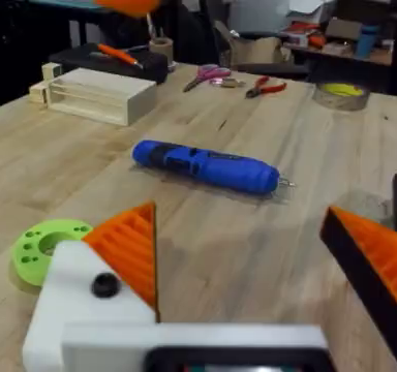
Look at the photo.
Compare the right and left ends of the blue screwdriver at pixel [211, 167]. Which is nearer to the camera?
The right end
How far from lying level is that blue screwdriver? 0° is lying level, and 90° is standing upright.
1°
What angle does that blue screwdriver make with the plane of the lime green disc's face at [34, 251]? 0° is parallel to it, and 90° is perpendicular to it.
1°
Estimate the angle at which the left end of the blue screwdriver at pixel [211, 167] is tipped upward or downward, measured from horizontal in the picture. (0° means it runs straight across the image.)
Upward by 14°
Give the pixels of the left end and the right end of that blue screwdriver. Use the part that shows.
[133, 148] and [294, 188]
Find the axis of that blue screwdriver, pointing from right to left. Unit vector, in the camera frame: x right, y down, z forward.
x=-0.92, y=-0.25, z=0.29
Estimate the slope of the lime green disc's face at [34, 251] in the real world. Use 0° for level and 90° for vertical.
0°
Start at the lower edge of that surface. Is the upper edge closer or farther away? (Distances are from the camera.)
Farther away
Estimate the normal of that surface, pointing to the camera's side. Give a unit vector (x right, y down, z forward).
x=0.08, y=-0.84, z=-0.54
